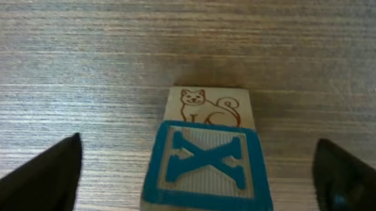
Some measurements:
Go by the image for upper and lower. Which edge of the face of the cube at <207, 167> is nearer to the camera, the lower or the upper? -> lower
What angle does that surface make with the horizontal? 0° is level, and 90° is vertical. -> 88°
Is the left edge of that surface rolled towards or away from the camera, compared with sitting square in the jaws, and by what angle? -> towards by 5°
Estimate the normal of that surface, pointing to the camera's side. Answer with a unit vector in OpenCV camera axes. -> [0.08, -0.84, -0.54]
